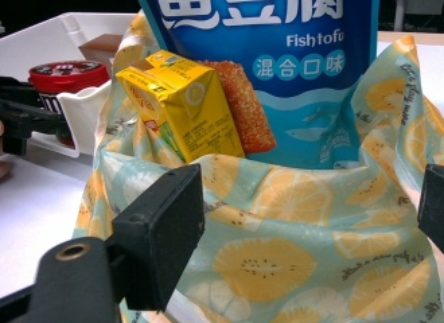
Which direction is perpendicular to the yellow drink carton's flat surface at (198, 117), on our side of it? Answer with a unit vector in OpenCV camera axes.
[0.57, 0.41, -0.71]
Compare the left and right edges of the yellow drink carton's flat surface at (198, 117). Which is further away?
the right edge
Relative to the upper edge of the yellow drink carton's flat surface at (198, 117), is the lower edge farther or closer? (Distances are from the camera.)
farther
